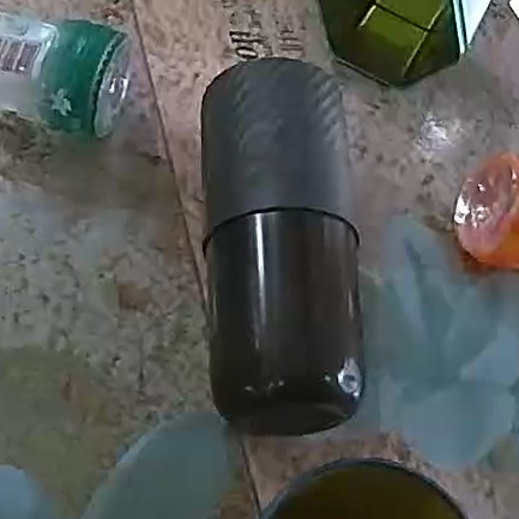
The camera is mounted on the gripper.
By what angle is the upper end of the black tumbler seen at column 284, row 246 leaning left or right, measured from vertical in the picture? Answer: 5 degrees left
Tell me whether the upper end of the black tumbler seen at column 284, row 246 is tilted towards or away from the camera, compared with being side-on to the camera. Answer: Away
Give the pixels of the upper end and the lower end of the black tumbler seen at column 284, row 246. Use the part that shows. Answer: column 265, row 58 and column 300, row 434
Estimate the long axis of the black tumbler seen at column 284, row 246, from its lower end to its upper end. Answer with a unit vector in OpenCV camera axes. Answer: [-0.07, -0.91, 0.41]
